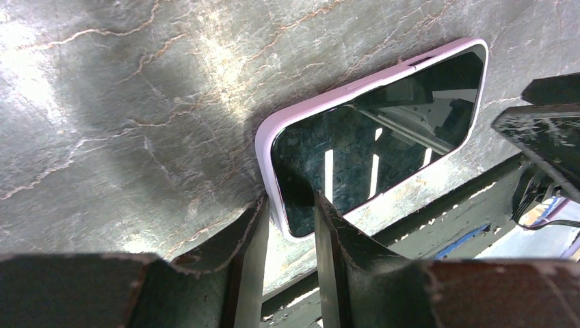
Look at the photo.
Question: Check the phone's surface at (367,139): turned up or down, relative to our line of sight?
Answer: down

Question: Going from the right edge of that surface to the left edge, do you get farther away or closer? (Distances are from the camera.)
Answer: closer

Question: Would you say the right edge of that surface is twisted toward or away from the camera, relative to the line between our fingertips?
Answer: away from the camera

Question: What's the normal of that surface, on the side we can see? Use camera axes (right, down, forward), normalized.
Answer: (0.50, 0.44, -0.75)

